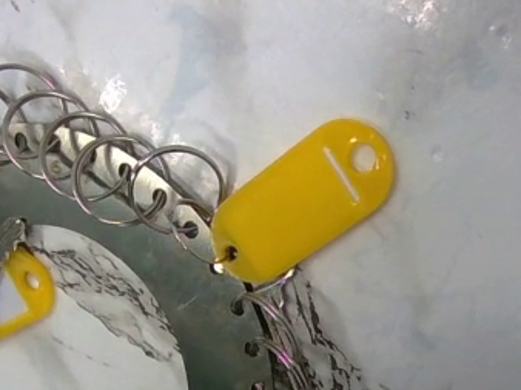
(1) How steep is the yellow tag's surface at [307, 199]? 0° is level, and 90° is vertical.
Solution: 7 degrees
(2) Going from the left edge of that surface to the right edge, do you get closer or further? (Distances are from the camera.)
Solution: closer
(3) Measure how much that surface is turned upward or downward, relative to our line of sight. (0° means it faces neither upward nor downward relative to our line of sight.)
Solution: 5 degrees downward
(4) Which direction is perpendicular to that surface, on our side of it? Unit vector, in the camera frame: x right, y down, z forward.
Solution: [-0.31, 0.09, -0.95]
